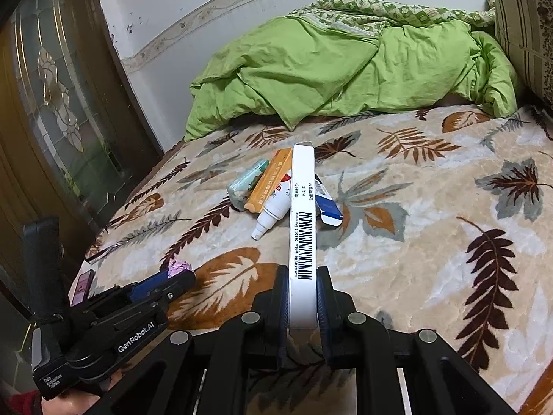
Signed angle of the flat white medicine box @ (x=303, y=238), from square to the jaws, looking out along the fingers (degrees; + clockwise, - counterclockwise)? 0
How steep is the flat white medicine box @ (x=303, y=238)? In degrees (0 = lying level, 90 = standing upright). 22°.
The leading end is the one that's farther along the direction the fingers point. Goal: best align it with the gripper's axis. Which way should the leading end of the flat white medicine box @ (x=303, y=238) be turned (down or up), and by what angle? Turn it down by 47°.
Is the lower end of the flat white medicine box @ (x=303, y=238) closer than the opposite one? Yes.
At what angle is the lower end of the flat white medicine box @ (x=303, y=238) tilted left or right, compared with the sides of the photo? Right by 1°.
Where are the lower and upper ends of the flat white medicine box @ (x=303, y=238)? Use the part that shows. (x=303, y=334) and (x=301, y=142)
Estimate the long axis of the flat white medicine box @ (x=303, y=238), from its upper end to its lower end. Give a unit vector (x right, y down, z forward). x=-0.04, y=0.88, z=-0.48
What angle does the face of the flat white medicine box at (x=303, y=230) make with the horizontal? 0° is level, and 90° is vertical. 30°.
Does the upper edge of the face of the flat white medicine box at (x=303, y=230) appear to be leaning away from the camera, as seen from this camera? Yes.
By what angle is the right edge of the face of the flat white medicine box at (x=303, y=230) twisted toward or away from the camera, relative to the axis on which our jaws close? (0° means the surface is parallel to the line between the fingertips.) Away by 5°.
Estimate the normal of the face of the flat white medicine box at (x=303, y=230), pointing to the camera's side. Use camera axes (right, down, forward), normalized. x=0.00, y=-0.48, z=-0.88
